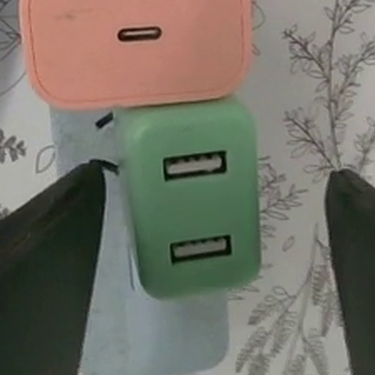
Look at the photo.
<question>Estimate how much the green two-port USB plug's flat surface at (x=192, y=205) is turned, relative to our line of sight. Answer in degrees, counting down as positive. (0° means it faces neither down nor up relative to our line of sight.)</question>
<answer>23</answer>
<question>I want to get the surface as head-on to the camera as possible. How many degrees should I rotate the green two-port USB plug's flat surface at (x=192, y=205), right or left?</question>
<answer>turn it 10 degrees left</answer>
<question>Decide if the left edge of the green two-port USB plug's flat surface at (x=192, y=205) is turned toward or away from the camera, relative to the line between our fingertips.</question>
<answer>toward the camera</answer>
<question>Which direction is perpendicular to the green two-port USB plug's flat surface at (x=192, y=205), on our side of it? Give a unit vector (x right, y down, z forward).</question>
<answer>[0.15, 0.36, -0.92]</answer>
